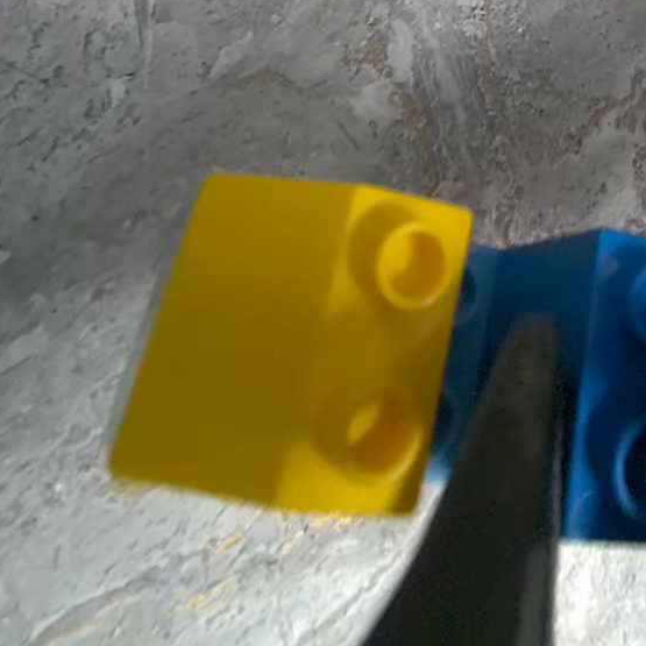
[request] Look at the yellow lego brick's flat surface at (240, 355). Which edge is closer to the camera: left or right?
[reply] Right.
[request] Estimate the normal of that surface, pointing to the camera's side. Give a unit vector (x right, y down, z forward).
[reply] x=-0.60, y=-0.10, z=-0.79
